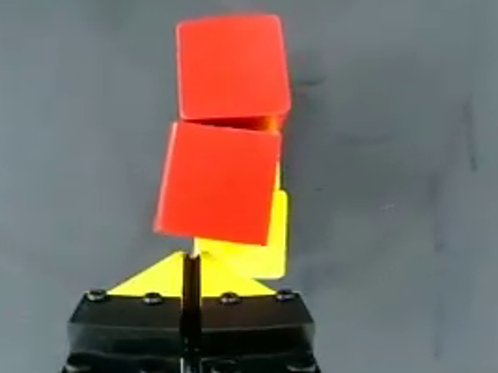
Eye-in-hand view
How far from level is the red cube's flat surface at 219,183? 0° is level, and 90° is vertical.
3°
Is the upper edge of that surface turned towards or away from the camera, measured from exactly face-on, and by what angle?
1° away
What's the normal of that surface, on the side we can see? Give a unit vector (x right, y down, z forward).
(0.06, -0.01, -1.00)
